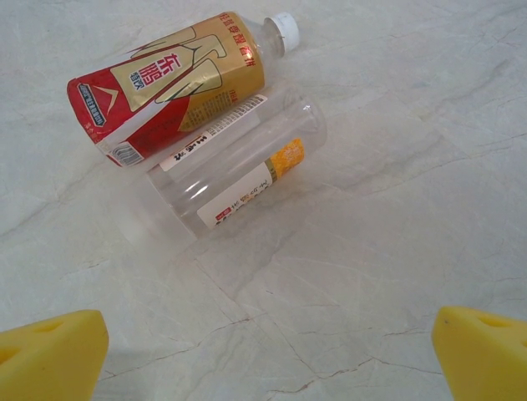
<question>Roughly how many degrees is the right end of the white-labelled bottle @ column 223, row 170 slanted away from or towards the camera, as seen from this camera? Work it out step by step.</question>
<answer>Ends: right column 312, row 99; left column 131, row 244
Axis, left to right (right, down, forward): (0.76, -0.63, 0.17)
Result: Away by 8 deg.</answer>
